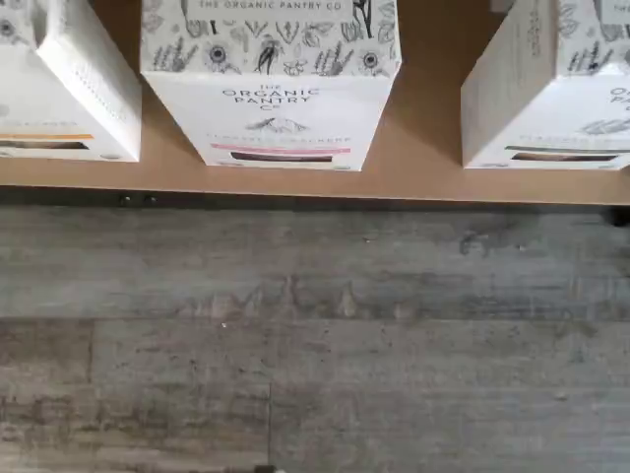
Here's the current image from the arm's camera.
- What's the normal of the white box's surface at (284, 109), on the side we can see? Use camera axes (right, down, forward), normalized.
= (0.00, 0.99, -0.14)
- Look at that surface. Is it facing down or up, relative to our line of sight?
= down
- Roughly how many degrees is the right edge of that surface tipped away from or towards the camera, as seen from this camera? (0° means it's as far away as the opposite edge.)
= towards by 3°
